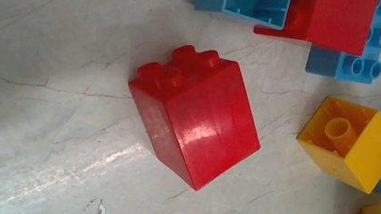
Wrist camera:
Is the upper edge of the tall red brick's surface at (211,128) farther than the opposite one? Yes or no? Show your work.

Normal (right, down, forward): x=0.50, y=0.25, z=-0.83
Result: No

